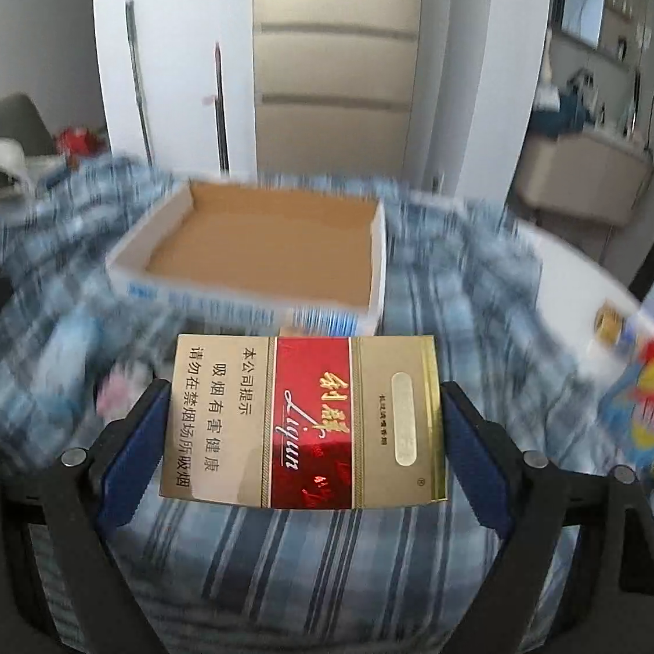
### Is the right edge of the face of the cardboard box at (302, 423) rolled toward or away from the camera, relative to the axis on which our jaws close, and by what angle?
toward by 1 degree

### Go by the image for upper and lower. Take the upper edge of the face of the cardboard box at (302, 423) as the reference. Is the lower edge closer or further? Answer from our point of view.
closer

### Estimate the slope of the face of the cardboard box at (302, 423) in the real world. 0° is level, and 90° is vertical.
16 degrees

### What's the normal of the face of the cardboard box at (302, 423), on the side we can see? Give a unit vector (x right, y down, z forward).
[0.05, -0.43, -0.90]

